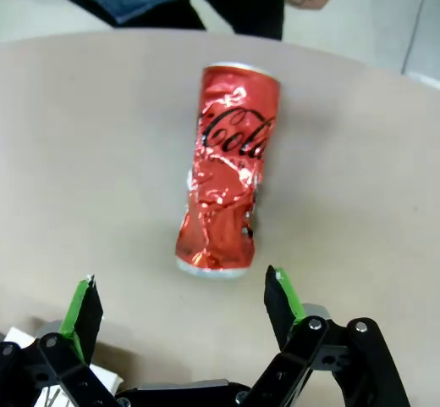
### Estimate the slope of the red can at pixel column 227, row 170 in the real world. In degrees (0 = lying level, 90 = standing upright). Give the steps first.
Ends: upper column 244, row 64; lower column 206, row 276
Axis, lower to upper (right, down, forward): (0.18, -0.96, -0.20)
Up: (-0.14, 0.12, -0.98)
Result: 3°

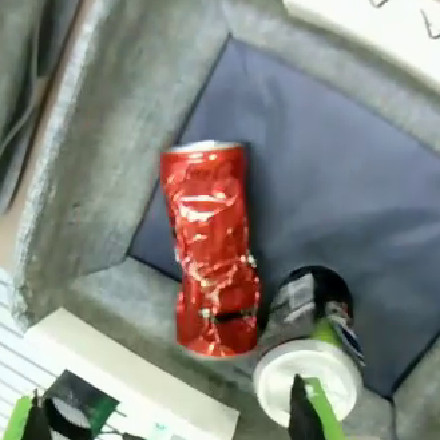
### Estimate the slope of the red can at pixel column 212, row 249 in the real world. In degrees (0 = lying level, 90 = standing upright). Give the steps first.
Ends: lower column 223, row 356; upper column 198, row 142
Axis, upper to lower (right, down, forward): (0.12, 0.98, 0.14)
Up: (-0.15, 0.22, -0.96)
Result: 3°

